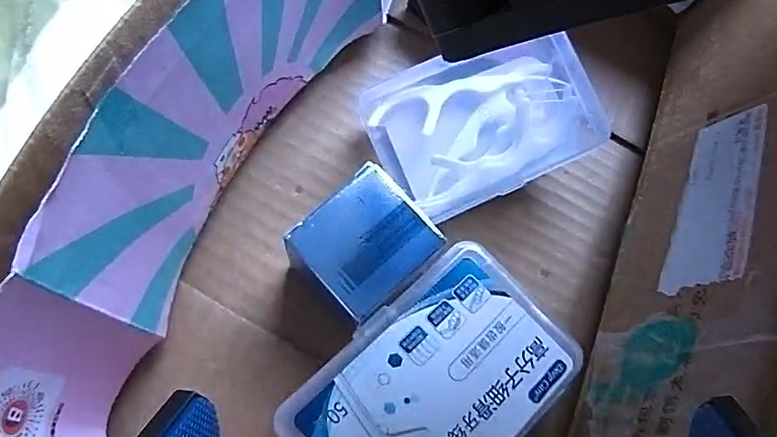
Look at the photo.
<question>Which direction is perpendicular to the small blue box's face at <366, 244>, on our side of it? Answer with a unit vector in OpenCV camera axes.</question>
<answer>(0.11, -0.24, -0.96)</answer>
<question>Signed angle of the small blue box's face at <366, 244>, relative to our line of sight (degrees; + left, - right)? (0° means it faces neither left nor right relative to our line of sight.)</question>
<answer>-4</answer>
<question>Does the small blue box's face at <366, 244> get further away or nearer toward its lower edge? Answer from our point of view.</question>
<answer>nearer</answer>
